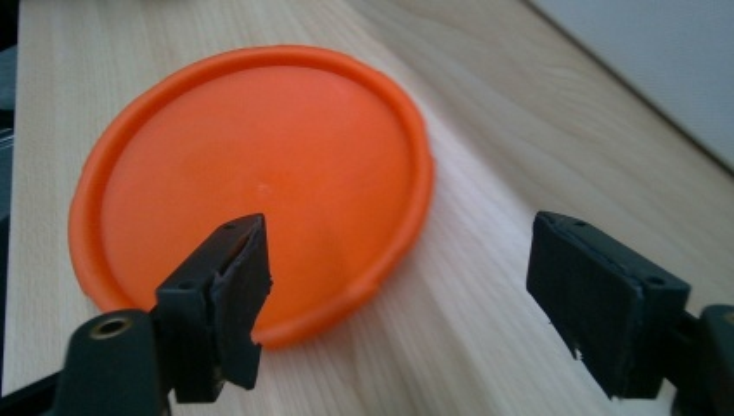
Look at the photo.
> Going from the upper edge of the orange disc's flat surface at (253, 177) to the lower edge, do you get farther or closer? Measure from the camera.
Closer.
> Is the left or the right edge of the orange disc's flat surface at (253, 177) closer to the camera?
Right.
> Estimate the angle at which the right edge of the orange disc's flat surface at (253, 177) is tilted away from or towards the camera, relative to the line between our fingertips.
Towards by 5°.
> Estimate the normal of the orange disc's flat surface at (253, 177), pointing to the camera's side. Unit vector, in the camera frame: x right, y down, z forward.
(-0.08, -0.47, -0.88)
